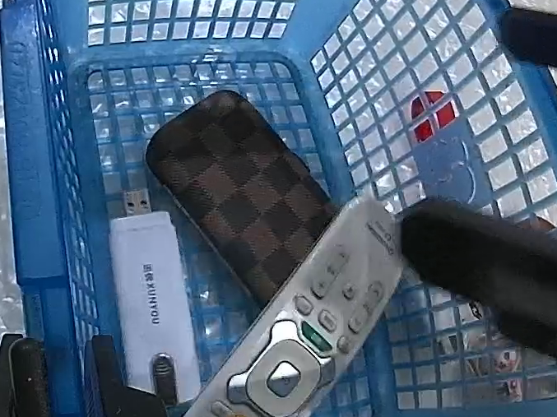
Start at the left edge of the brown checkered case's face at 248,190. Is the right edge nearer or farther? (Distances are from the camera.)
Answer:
farther
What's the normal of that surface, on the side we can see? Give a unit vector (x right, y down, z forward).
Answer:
[0.39, -0.32, -0.86]
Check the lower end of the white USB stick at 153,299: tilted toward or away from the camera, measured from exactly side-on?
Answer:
toward
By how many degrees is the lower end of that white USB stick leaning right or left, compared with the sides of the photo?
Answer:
7° right
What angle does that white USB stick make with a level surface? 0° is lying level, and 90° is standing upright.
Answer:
1°
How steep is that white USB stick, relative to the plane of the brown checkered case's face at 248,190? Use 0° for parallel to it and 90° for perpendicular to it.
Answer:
1°
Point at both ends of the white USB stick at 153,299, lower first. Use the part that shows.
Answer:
165,405 and 140,193
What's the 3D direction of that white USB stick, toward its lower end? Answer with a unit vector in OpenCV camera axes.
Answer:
[0.21, 0.94, -0.28]
